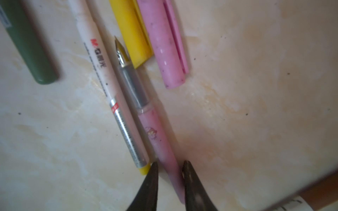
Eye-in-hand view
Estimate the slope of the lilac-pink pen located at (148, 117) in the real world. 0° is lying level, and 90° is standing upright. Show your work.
Ends: lower (186, 201); upper (113, 39)
Axis, upper to lower (right, down, forward): x=0.38, y=0.89, z=0.27
Up: x=-0.03, y=0.30, z=-0.95
Result: 0°
